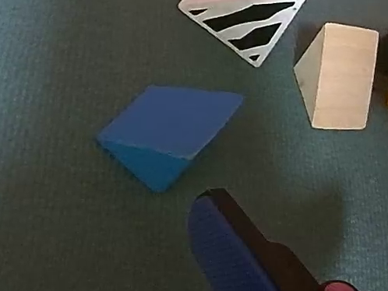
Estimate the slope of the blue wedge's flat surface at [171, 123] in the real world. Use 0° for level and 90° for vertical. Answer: 40 deg
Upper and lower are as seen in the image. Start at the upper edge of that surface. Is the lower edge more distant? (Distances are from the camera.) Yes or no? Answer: no
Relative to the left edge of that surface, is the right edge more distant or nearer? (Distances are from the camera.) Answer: nearer
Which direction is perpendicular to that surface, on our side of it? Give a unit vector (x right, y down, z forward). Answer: x=-0.22, y=-0.75, z=-0.62
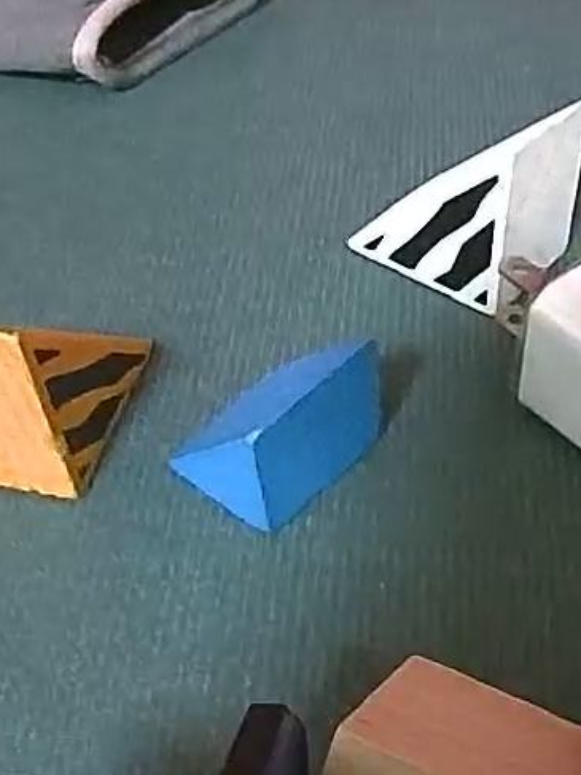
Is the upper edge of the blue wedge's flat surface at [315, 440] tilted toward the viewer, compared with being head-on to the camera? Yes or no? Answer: yes
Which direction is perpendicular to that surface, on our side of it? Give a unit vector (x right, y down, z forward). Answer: x=0.71, y=0.44, z=-0.55
